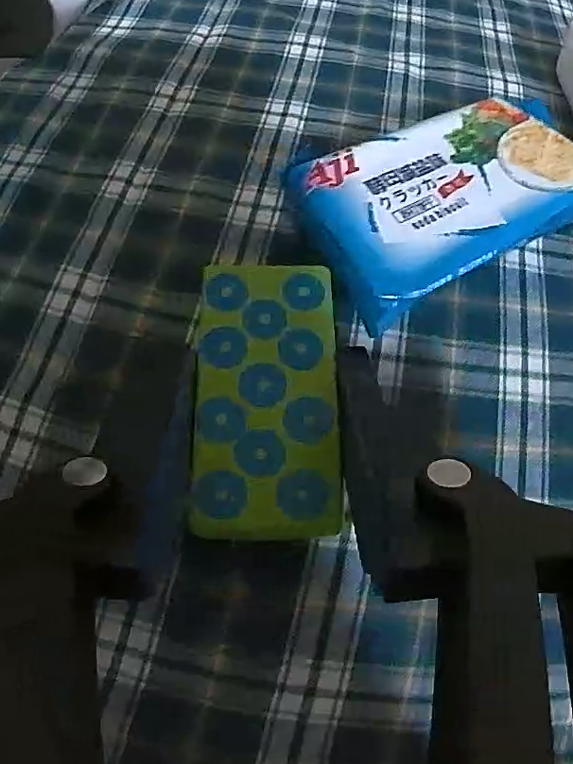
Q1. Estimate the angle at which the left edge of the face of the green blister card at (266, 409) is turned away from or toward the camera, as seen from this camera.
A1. away by 1°

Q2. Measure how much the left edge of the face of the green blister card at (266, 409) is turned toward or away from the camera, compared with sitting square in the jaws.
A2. away by 2°

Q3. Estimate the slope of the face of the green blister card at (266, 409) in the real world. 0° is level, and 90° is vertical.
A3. 5°

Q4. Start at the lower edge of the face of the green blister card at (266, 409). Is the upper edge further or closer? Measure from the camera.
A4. further

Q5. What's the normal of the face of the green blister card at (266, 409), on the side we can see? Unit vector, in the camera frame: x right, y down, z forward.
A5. (0.01, -0.31, -0.95)

